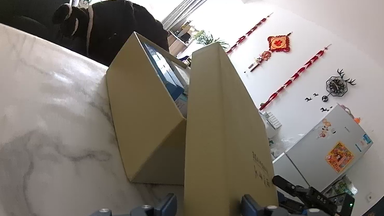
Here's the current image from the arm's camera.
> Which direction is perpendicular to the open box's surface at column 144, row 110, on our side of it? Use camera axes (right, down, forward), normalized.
x=-0.63, y=-0.33, z=-0.70
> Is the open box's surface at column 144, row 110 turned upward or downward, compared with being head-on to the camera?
upward
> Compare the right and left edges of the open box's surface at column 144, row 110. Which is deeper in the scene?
the left edge
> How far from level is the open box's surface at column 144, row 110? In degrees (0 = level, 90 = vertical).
90°
